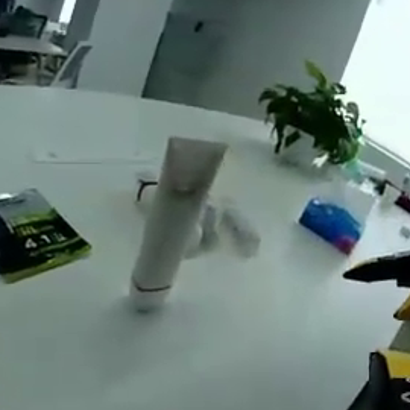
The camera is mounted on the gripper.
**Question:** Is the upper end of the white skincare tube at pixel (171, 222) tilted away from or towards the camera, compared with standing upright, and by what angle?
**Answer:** 2 degrees away.

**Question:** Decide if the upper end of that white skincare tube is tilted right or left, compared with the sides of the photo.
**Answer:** Right.

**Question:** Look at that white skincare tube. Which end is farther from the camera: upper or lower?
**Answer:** Lower.

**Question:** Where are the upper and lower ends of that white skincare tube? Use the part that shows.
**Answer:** (205, 135) and (137, 309)

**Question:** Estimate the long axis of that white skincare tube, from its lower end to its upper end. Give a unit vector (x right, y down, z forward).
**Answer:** [0.36, -0.84, -0.39]

